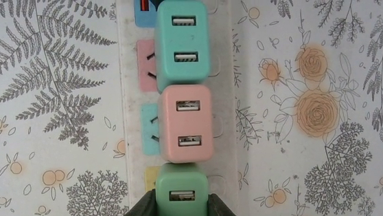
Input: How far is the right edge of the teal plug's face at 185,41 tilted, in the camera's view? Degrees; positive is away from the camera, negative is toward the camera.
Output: 9
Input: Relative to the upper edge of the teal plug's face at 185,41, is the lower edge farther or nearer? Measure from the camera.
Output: Nearer.
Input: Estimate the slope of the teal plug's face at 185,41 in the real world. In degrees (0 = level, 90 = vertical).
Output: 1 degree.
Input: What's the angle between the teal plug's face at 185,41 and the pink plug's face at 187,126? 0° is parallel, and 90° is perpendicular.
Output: 2 degrees.
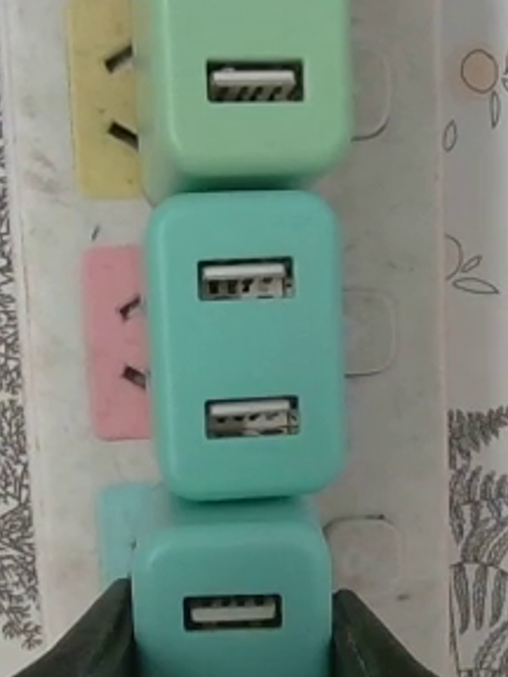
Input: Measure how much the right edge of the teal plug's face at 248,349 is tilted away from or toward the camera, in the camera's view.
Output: 2 degrees away from the camera.
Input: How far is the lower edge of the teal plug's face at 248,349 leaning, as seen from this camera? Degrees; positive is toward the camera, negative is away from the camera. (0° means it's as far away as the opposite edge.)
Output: 0
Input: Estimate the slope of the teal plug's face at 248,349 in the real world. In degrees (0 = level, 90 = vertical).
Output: 5 degrees.
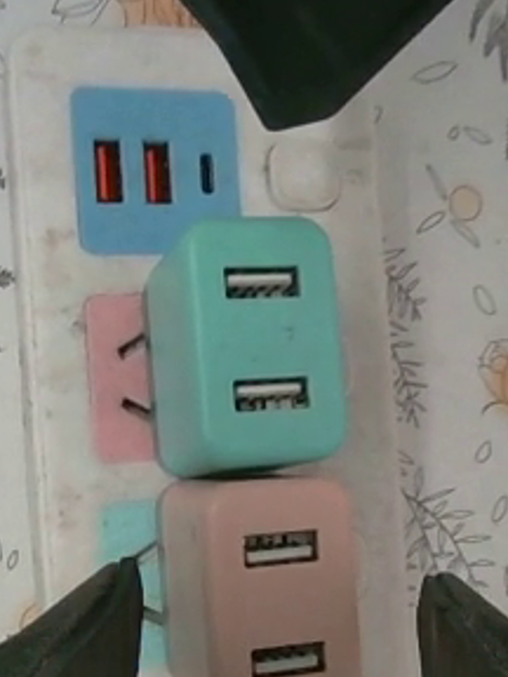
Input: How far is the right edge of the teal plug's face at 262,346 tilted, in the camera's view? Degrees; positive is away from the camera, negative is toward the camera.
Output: 16
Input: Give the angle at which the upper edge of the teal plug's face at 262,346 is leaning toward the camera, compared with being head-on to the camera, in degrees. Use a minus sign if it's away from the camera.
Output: -10
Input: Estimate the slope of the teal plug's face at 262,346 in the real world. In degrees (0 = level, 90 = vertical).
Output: 1 degree.
